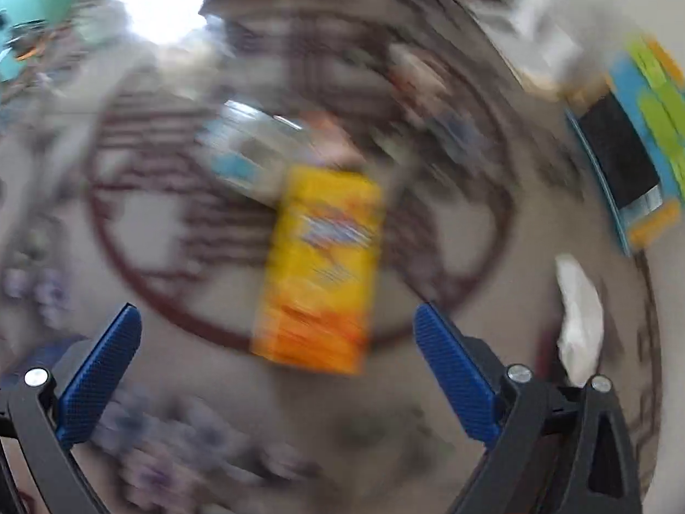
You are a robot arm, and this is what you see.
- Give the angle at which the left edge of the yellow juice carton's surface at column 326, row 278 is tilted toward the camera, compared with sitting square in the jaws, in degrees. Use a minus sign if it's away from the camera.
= -2
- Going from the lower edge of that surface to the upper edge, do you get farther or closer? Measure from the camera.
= Farther
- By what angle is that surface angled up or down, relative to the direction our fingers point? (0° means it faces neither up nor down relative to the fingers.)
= 43 degrees up
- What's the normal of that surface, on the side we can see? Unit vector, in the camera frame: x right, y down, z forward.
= [0.13, -0.34, -0.93]
